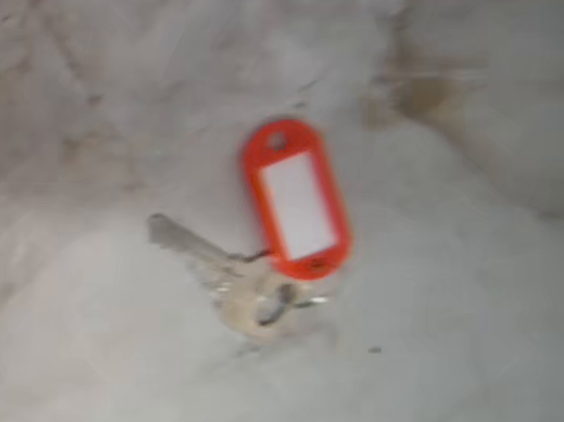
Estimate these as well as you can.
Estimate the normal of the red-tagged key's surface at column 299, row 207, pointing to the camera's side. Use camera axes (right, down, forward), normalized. [0.56, 0.02, -0.83]
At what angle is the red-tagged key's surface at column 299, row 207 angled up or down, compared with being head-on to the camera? 1° down
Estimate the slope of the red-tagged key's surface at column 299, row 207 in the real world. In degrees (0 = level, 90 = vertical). 3°
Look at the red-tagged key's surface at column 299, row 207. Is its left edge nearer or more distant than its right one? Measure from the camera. nearer
